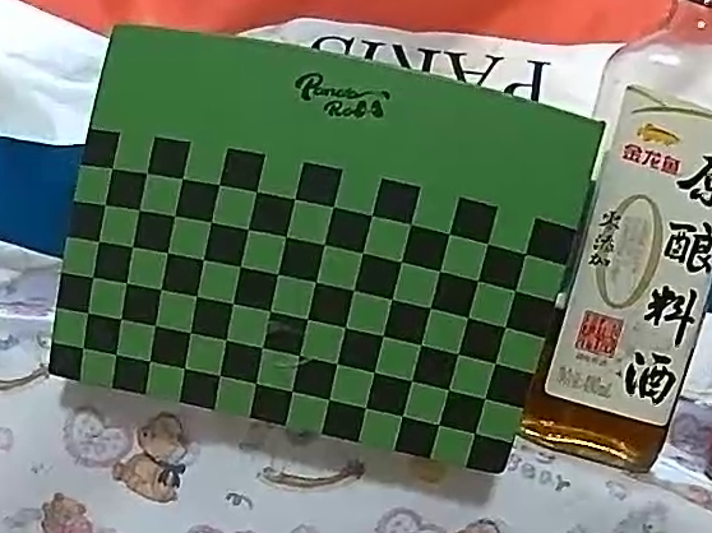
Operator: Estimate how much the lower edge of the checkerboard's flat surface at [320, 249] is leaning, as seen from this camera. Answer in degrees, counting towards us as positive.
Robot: -4
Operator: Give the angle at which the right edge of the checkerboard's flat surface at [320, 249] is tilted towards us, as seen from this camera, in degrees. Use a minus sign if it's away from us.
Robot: 6
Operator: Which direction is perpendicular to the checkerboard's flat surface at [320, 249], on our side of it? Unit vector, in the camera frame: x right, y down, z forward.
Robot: [-0.06, 0.09, -0.99]
